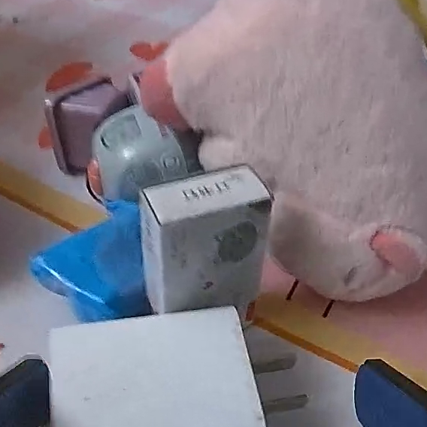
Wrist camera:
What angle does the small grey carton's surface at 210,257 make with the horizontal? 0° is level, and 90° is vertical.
84°
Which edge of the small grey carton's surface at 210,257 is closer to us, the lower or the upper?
upper
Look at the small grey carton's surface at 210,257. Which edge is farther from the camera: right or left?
right
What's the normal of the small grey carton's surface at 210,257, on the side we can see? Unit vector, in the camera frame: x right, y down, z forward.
x=0.37, y=0.59, z=-0.72
